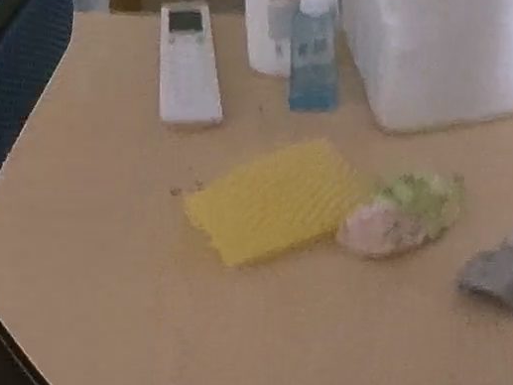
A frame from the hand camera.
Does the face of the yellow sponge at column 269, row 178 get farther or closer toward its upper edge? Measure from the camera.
Farther
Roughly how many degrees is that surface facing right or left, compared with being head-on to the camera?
Right by 1°
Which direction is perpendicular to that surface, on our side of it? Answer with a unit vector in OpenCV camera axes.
(0.00, -0.63, -0.77)
